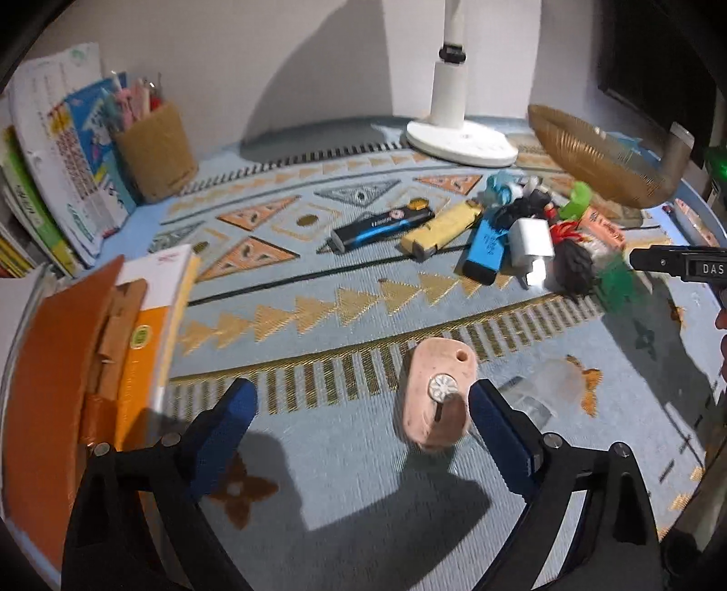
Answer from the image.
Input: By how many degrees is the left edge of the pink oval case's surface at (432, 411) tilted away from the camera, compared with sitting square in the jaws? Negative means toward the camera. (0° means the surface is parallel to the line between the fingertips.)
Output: 6
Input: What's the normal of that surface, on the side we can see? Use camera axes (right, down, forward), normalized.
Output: (-0.07, -0.51, -0.86)
